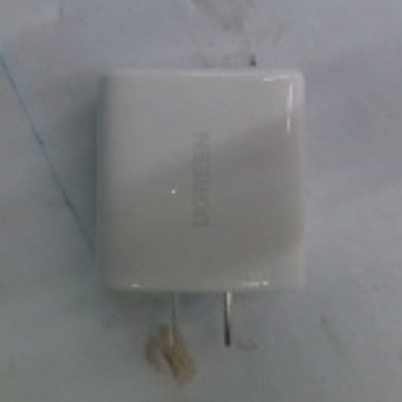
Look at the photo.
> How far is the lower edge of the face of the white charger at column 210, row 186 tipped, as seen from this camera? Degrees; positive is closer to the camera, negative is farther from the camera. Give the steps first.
Normal (right, down, forward): [0.01, 0.07, -1.00]
Result: -3
